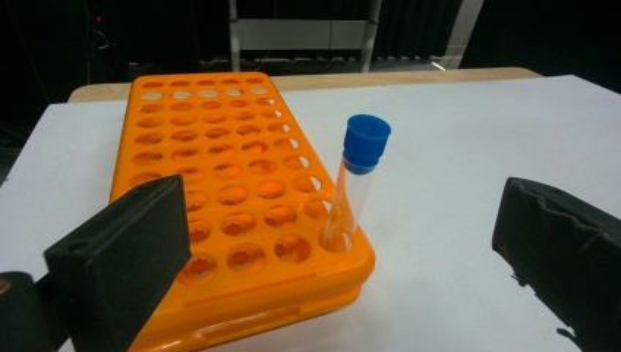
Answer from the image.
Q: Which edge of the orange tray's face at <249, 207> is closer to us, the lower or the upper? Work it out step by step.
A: Normal (right, down, forward): [0.11, -0.78, -0.62]
Result: the lower edge
